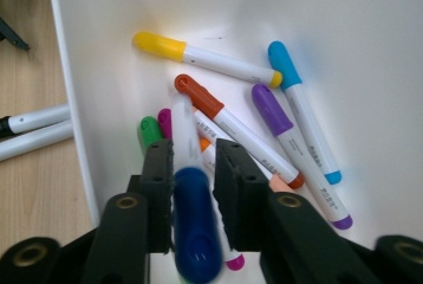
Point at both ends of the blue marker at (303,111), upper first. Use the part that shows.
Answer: (272,42) and (334,184)
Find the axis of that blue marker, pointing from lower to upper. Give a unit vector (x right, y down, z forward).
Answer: (-0.32, -0.93, 0.16)
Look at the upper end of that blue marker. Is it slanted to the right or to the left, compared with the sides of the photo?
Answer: To the left
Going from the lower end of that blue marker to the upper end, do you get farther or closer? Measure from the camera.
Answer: Farther
